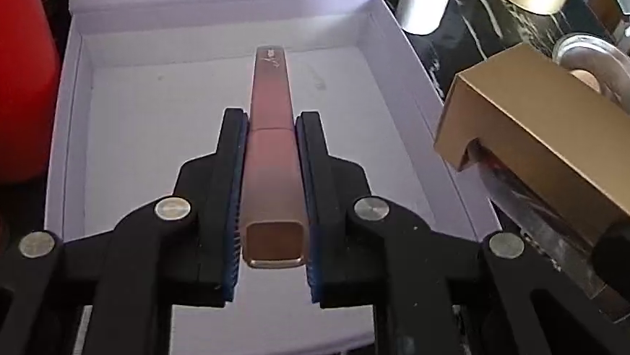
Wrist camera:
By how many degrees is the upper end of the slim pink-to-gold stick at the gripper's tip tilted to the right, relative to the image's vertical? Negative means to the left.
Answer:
-1
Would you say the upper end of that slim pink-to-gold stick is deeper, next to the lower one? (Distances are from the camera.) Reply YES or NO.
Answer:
YES
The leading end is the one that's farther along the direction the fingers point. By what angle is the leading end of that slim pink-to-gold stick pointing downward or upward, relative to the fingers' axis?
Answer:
Up by 1 degree.
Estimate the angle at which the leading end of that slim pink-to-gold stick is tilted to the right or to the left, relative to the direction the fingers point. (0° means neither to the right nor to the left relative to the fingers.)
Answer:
0 degrees.
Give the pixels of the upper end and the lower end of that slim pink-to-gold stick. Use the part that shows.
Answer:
[269, 47] and [274, 267]
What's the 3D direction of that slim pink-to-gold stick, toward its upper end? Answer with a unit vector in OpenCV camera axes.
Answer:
(-0.10, -0.61, 0.78)
